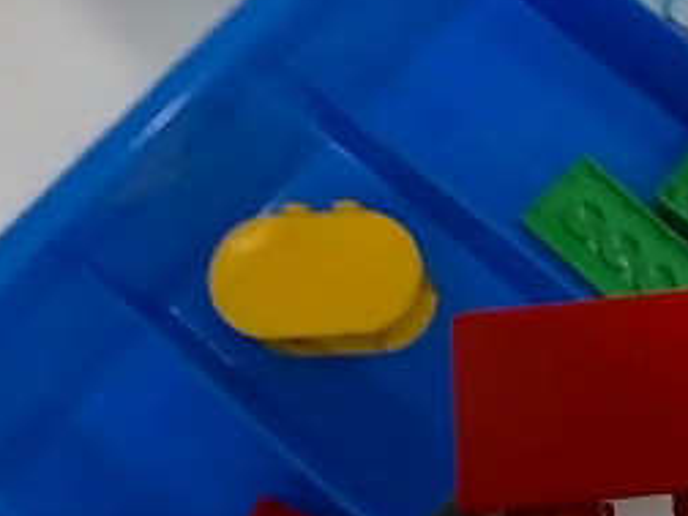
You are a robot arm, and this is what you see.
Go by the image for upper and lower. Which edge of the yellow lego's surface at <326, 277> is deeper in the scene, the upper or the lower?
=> upper
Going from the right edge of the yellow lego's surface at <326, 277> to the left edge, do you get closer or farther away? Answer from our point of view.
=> farther away
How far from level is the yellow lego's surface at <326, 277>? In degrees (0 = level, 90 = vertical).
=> 2°
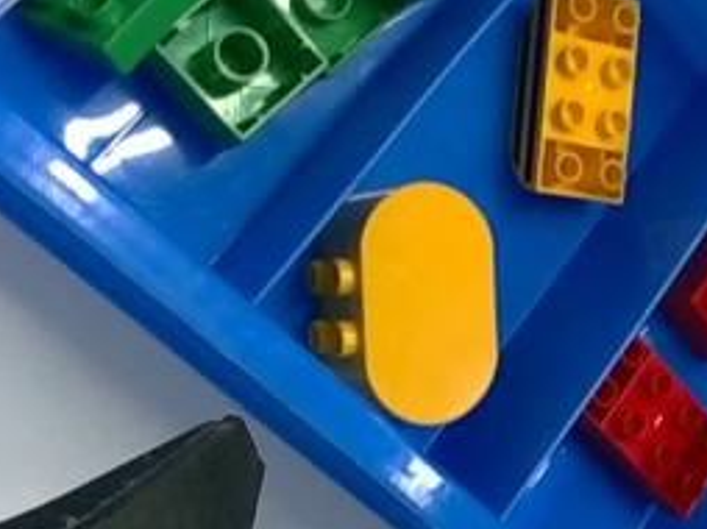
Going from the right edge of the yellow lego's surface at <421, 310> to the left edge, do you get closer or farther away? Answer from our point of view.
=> closer
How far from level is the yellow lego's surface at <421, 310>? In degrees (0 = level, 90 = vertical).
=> 1°
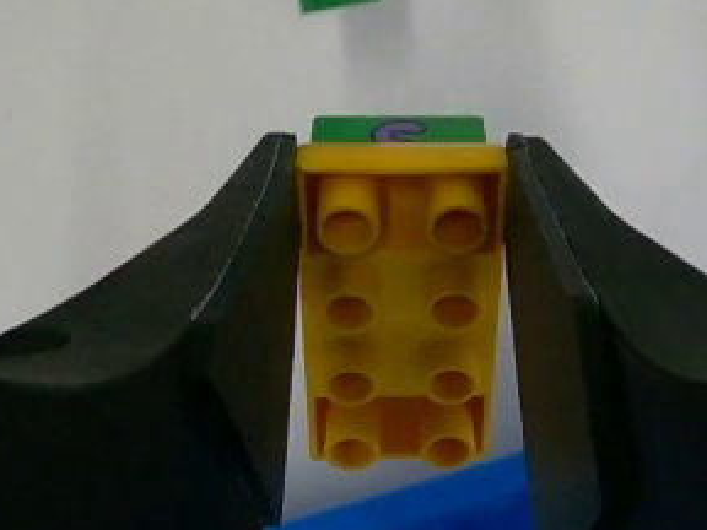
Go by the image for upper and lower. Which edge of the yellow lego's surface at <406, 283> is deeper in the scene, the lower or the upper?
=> lower
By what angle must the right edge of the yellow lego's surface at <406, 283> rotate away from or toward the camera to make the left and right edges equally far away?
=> turn it 4° toward the camera
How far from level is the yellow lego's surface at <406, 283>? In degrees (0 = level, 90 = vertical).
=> 52°
